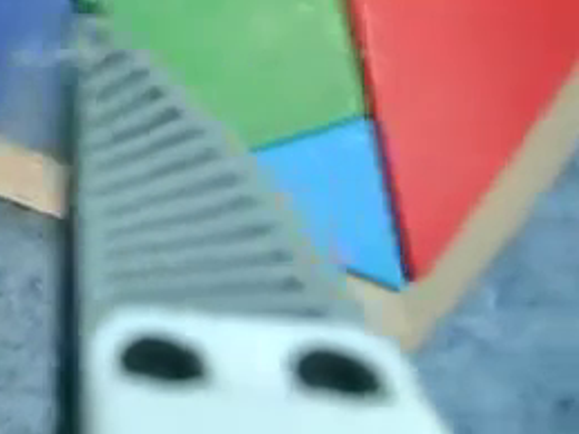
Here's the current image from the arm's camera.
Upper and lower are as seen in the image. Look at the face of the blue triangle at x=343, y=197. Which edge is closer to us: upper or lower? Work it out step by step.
Normal (right, down, forward): (0.36, 0.56, -0.75)
Result: Upper

